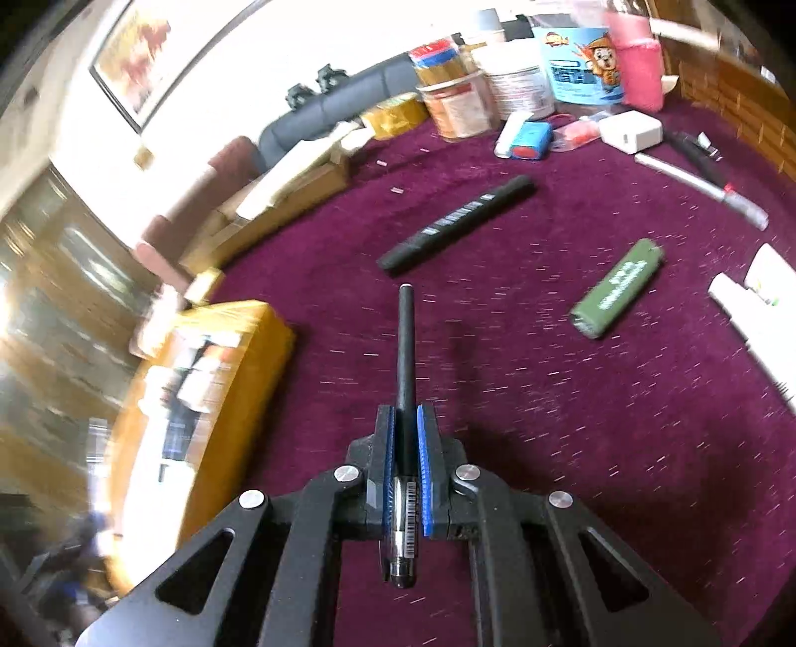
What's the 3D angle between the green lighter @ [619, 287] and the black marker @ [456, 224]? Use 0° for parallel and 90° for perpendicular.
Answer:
6°
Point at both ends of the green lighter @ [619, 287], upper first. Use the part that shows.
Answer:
[657, 243] and [579, 330]
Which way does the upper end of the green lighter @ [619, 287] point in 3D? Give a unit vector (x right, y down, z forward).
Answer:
[0.78, -0.62, -0.03]
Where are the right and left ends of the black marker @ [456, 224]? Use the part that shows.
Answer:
[532, 180] and [382, 271]
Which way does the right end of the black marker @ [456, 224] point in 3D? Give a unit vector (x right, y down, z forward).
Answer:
[0.83, -0.55, -0.07]
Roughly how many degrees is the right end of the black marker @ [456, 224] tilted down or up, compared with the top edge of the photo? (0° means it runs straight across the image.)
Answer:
31° up
